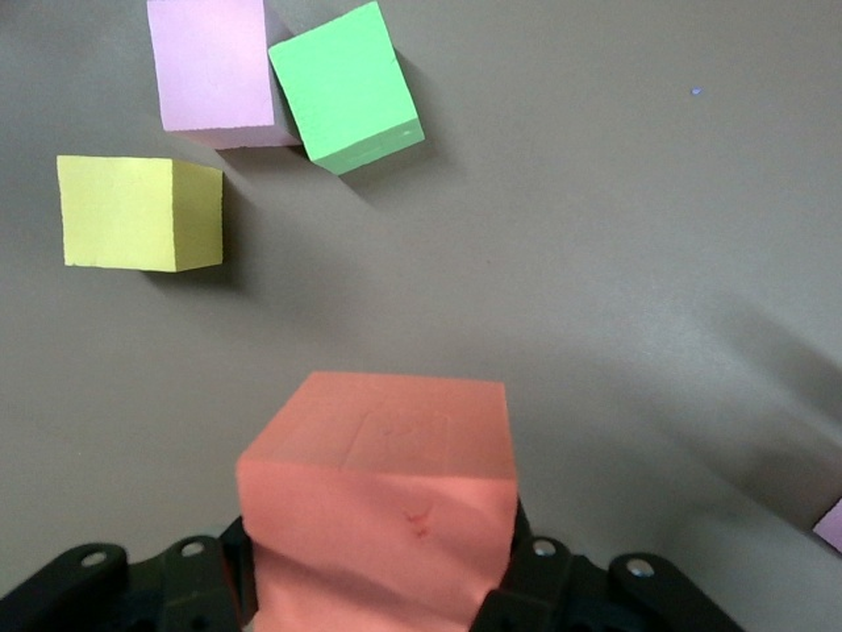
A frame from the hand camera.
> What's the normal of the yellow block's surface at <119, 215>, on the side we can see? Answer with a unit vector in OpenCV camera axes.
[-0.06, 0.17, -0.98]
